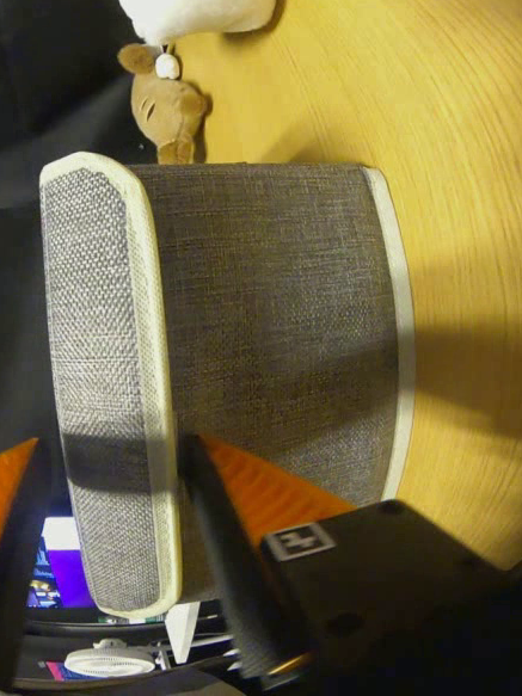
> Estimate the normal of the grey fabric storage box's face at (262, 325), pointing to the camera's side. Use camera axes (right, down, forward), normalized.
x=0.44, y=0.06, z=-0.89
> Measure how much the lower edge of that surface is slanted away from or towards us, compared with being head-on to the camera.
0 degrees
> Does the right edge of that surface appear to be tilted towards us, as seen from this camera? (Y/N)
N
